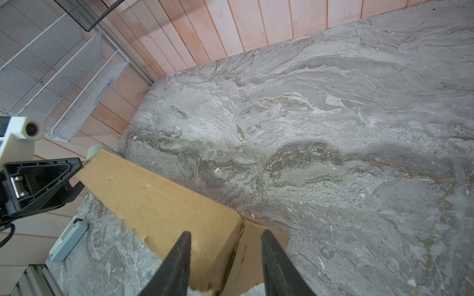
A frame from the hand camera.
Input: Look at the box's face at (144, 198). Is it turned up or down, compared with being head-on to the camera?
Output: up
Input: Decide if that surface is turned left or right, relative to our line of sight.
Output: left
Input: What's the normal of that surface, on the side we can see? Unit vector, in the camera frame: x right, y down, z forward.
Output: [-0.27, -0.75, -0.60]
